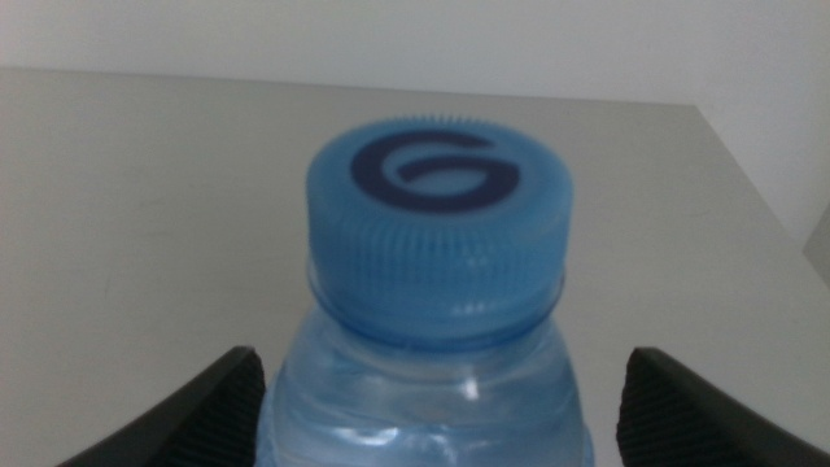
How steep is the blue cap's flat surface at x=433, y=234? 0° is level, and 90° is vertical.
0°
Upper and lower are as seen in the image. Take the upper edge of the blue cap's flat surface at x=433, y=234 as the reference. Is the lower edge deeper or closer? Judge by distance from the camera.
Closer
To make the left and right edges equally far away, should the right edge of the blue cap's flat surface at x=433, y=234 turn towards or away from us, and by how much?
Turn it 7° towards us
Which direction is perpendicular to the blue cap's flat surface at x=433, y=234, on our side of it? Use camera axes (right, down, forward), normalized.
[0.06, -0.78, -0.63]
